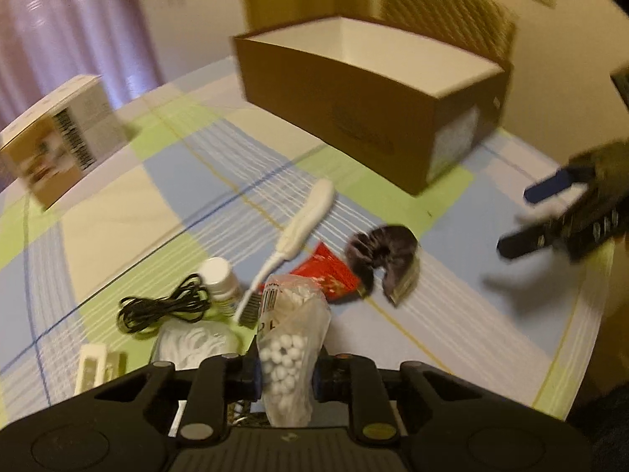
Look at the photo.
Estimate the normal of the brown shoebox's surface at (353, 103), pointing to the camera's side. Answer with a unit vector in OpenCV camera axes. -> x=-0.75, y=0.54, z=-0.38
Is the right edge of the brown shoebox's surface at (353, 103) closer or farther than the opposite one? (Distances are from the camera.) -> Closer.
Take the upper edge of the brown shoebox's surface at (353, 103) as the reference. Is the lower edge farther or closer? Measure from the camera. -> Farther.
